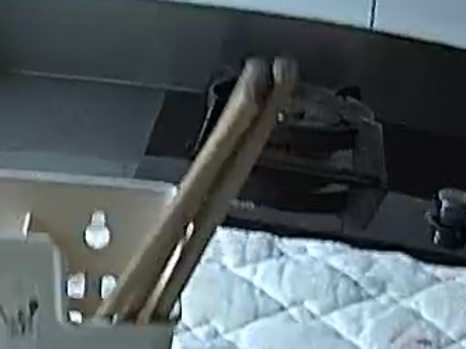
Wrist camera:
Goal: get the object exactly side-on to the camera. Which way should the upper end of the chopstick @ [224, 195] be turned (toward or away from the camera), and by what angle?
Turn it away from the camera by 48°.
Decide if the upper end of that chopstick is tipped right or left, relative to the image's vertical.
Right.
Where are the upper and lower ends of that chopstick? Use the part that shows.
[300, 64] and [146, 326]
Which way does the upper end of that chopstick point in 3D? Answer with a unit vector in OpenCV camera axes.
(0.36, -0.61, -0.70)
